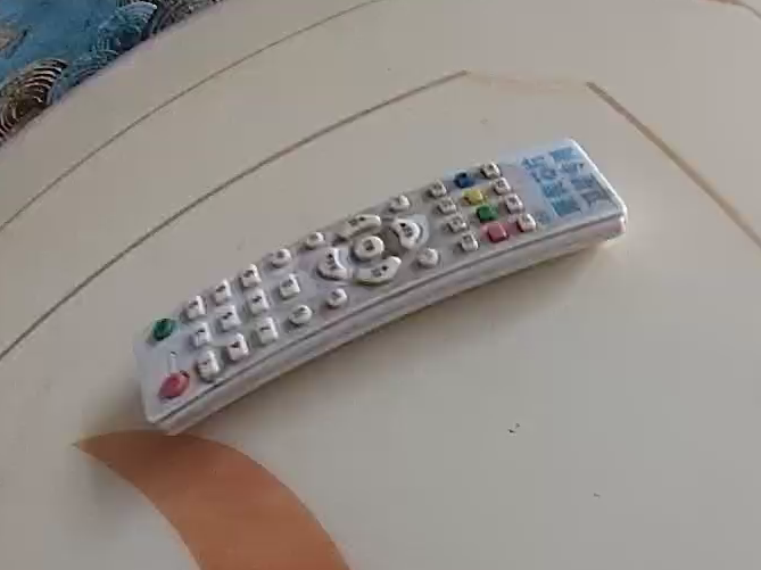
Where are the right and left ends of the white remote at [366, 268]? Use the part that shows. [614, 178] and [136, 399]
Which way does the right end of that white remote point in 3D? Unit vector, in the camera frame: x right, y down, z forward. x=0.91, y=-0.42, z=0.00
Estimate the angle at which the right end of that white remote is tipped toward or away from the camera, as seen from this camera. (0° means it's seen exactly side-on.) 0°
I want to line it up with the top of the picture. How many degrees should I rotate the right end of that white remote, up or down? Turn it down by 25°
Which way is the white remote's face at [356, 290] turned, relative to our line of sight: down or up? Up
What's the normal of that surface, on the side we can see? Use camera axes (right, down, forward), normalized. x=-0.26, y=-0.58, z=-0.77
